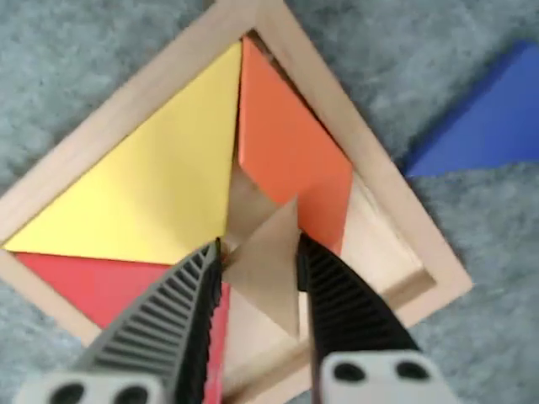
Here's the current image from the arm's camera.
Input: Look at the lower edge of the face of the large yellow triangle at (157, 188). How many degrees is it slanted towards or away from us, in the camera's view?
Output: 25 degrees away from us
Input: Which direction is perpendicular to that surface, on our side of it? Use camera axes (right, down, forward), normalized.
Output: (0.01, 0.44, -0.90)
